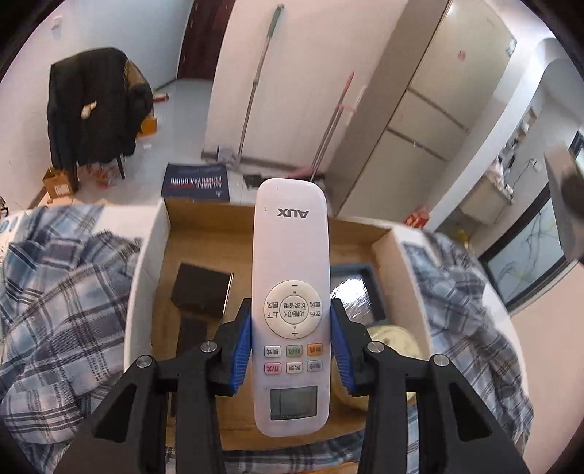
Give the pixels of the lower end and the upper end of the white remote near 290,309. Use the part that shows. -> 289,437 and 292,178
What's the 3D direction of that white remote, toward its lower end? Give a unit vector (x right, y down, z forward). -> [-0.01, 0.95, -0.33]
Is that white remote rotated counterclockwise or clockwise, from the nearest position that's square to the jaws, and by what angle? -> 0°
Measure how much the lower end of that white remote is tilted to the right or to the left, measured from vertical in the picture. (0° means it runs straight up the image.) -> Left by 1°
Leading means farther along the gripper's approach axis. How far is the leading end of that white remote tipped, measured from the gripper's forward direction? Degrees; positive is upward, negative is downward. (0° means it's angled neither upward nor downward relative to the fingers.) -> 58
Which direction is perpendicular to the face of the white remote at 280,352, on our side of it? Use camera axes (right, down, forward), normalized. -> [0.17, -0.32, -0.93]
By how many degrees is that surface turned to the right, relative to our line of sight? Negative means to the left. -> 7
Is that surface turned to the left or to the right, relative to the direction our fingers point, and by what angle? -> Right by 10°
